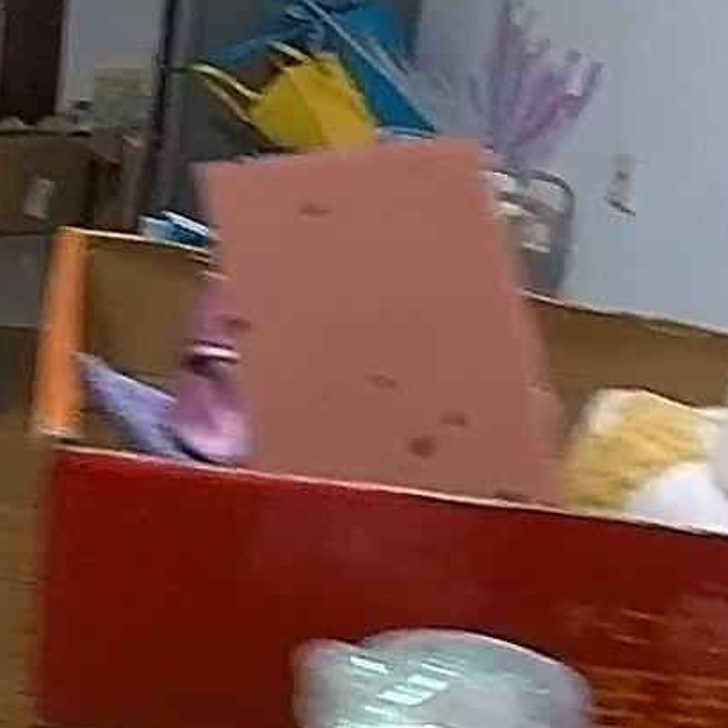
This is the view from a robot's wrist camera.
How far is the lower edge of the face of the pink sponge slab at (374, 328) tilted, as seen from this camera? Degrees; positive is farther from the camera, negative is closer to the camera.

-26

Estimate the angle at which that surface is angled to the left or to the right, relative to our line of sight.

0°.

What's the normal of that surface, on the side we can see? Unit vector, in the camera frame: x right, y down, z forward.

[-0.01, -0.42, -0.91]

